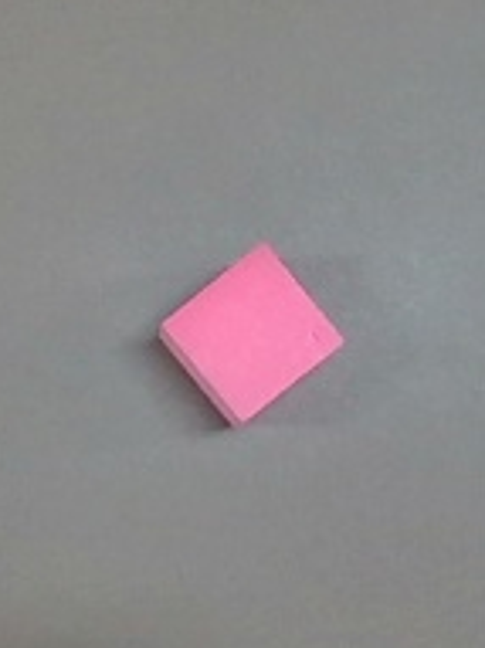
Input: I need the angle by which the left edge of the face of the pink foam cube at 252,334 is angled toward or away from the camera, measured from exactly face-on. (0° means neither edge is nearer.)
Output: toward by 5 degrees
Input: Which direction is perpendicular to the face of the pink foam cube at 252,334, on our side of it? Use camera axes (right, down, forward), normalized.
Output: x=0.09, y=-0.11, z=-0.99
